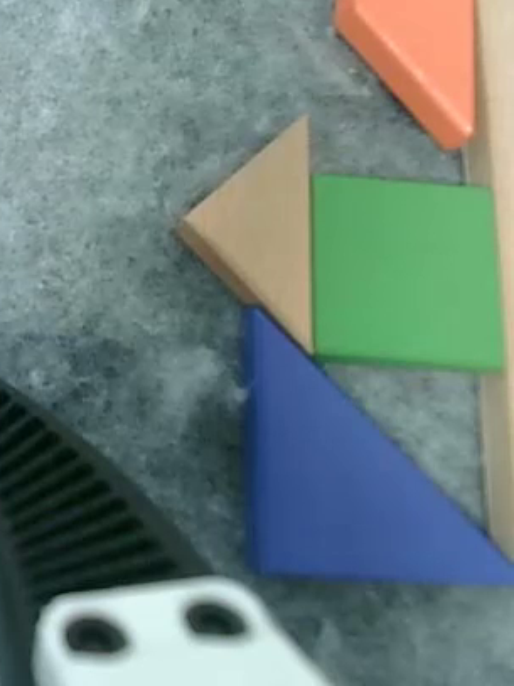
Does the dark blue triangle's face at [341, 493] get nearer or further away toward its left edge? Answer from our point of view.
Nearer

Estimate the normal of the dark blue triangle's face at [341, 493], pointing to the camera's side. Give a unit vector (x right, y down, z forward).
[0.34, -0.13, -0.93]

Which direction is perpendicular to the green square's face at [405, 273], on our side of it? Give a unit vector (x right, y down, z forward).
[0.33, -0.14, -0.93]

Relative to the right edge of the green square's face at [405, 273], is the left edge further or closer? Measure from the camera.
Closer

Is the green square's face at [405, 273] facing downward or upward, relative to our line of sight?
Up

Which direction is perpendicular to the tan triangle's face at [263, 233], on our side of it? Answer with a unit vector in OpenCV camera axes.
[0.34, -0.16, -0.93]

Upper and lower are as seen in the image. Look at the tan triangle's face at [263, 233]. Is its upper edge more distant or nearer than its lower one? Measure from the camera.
More distant

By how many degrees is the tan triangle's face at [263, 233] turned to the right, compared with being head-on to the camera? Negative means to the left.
21

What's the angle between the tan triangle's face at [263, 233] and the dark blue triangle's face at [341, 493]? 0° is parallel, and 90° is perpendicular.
2 degrees

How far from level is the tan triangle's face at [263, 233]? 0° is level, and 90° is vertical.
2 degrees

